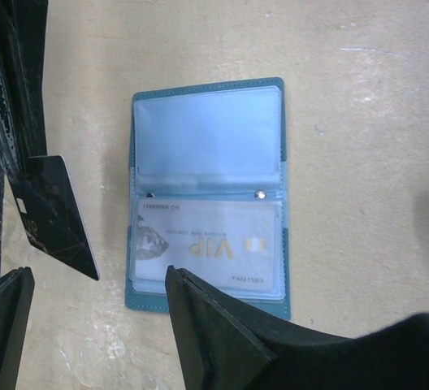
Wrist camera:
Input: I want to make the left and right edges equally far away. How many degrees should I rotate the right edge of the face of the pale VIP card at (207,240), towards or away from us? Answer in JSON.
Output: {"turn": "away", "degrees": 5}
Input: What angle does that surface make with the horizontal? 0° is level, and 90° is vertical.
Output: 2 degrees
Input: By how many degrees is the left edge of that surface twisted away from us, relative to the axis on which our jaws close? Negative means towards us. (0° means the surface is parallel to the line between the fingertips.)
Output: 22
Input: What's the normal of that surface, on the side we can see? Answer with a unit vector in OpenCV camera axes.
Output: x=-0.07, y=-0.13, z=-0.99
